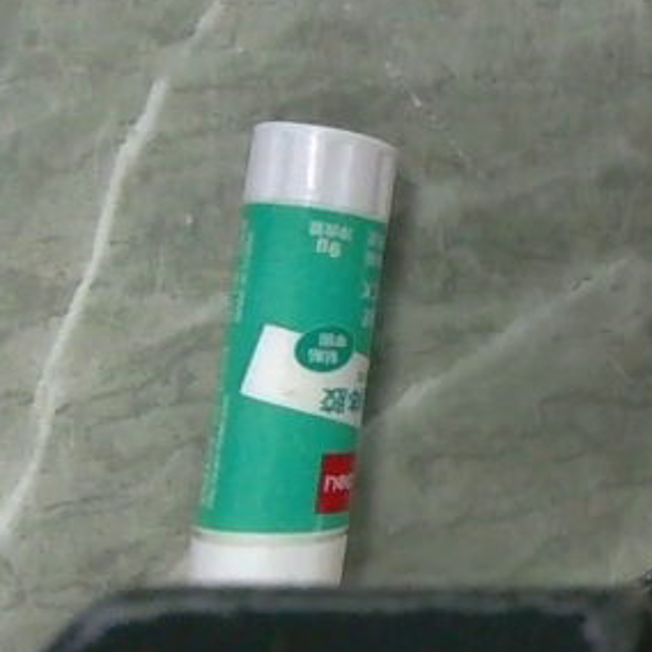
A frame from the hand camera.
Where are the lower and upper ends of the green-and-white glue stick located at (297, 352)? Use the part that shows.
(268, 587) and (325, 127)

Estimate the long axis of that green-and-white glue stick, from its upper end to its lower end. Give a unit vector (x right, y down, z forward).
[-0.10, 0.99, -0.02]

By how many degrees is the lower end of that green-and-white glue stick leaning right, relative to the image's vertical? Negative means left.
-7

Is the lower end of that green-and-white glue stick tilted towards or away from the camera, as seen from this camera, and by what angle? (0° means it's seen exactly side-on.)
0 deg.

